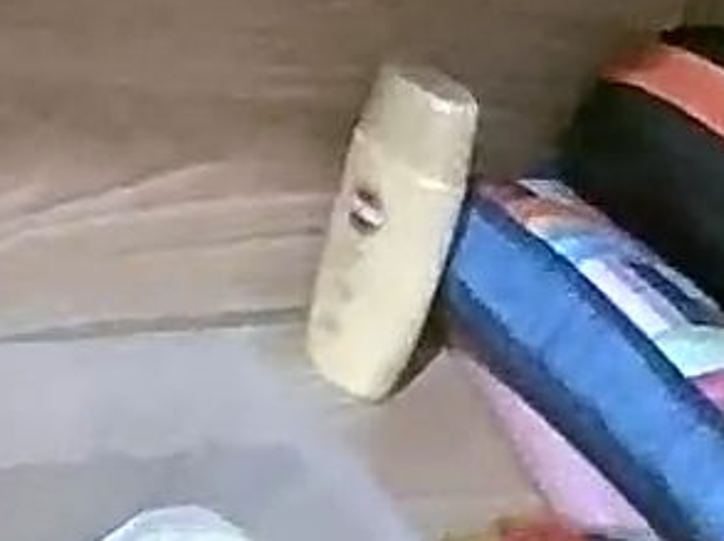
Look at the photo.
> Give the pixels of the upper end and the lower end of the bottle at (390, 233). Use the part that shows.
(432, 73) and (343, 393)
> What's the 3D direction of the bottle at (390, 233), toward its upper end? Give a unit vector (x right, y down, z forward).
(0.27, -0.87, -0.41)
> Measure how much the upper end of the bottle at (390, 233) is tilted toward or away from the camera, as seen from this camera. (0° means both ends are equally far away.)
23° toward
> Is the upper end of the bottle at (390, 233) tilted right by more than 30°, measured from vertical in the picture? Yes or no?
no
